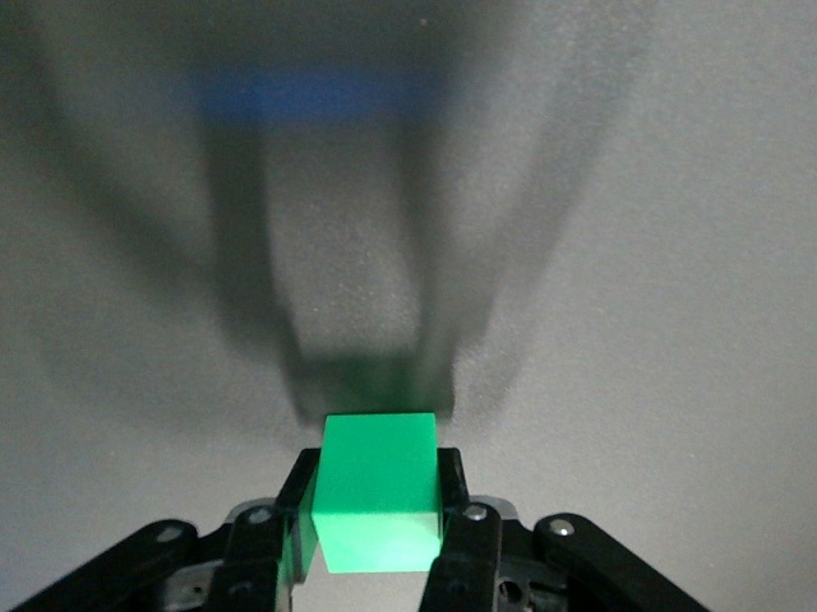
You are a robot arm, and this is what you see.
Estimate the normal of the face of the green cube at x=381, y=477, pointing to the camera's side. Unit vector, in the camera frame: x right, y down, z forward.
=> x=-0.03, y=-0.79, z=-0.61
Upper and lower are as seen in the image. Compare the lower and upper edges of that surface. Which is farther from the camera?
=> Upper
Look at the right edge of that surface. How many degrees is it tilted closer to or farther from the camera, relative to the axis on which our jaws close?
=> 0°
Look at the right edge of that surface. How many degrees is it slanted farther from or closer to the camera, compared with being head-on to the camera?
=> Closer by 5°
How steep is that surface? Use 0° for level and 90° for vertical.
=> 89°
